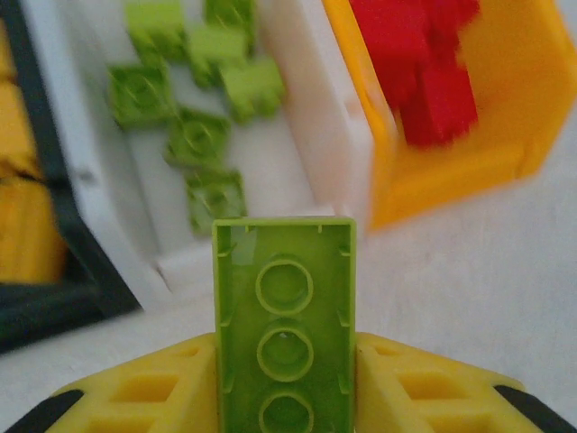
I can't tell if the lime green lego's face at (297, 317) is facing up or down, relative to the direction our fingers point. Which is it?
up
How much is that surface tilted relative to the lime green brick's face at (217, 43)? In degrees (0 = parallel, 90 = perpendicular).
15°
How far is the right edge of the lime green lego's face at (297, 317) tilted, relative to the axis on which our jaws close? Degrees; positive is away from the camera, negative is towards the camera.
-5
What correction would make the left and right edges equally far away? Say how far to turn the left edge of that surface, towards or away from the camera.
turn it 2° towards the camera
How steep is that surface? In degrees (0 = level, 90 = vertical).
15°
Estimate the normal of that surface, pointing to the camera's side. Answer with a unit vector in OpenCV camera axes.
[-0.07, 0.00, -1.00]
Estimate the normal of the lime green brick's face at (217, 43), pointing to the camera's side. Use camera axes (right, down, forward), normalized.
[0.15, -0.13, -0.98]
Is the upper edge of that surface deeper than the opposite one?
yes
